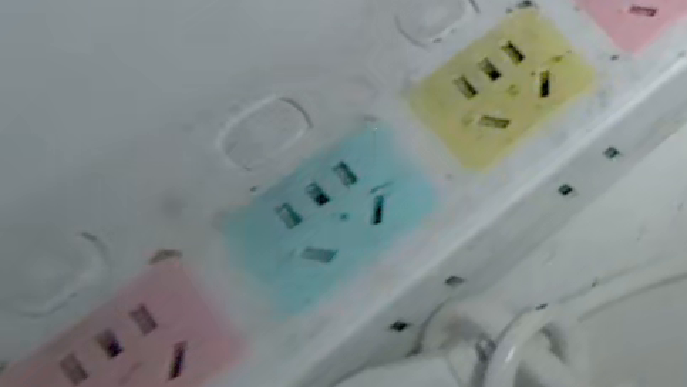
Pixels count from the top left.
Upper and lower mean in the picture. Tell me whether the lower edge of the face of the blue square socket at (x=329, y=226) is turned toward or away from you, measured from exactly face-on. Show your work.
Normal (right, down, forward): [-0.49, -0.34, -0.80]
Result: Toward.
